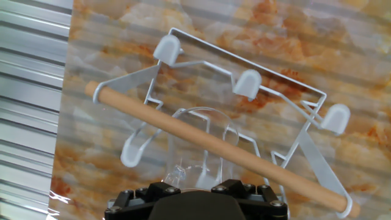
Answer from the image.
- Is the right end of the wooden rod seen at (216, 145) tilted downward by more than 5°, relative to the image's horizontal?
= yes
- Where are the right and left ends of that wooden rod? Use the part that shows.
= (346, 207) and (100, 91)
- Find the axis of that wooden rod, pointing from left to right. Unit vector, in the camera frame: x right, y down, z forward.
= [0.90, 0.42, -0.06]
